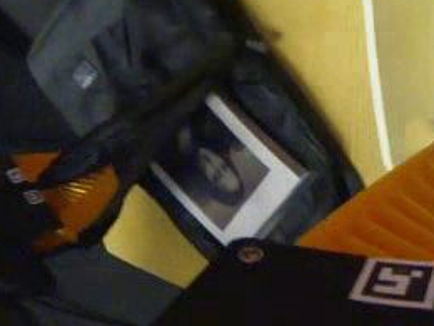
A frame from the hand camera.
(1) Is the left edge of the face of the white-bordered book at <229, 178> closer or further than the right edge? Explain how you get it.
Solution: Normal (right, down, forward): [-0.67, 0.26, -0.69]
Result: Further
